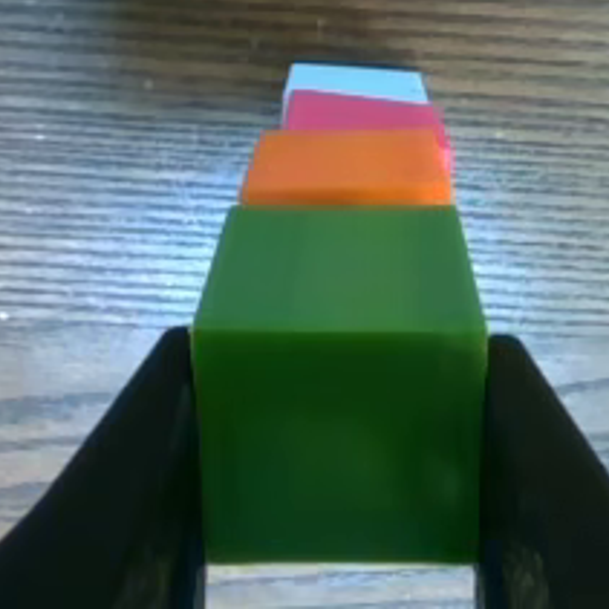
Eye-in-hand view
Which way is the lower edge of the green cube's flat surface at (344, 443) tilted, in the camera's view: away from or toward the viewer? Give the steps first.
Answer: Normal (right, down, forward): (-0.05, 0.32, -0.95)
Result: Away from the viewer.
